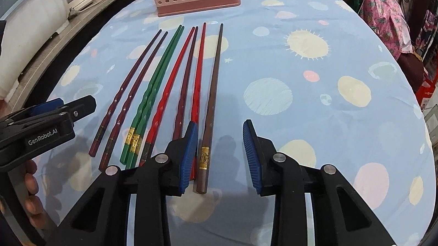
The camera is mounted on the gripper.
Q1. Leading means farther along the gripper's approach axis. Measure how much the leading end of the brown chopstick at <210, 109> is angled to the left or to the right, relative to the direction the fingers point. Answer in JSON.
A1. {"direction": "right", "degrees": 5}

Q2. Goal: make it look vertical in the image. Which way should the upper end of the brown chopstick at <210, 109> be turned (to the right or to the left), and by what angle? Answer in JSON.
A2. {"turn": "left", "degrees": 7}

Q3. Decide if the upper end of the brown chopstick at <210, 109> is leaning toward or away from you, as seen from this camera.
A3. away

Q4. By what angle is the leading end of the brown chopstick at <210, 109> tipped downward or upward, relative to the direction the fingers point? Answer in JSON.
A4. {"direction": "up", "degrees": 34}

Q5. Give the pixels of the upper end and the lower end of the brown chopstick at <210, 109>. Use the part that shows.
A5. <222, 23> and <200, 194>

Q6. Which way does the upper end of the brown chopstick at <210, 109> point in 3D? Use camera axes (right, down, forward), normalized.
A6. [0.08, -0.88, 0.48]

